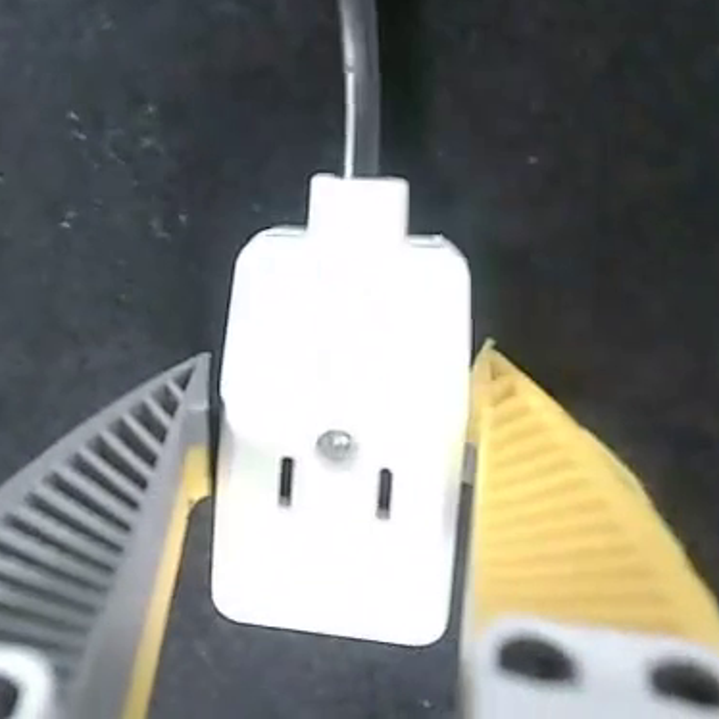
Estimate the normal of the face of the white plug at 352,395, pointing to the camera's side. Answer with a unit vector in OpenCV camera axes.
x=0.04, y=0.18, z=-0.98
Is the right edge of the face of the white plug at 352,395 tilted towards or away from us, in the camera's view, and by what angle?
Away from us by 2°
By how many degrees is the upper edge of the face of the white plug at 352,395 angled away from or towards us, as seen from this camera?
Towards us by 12°
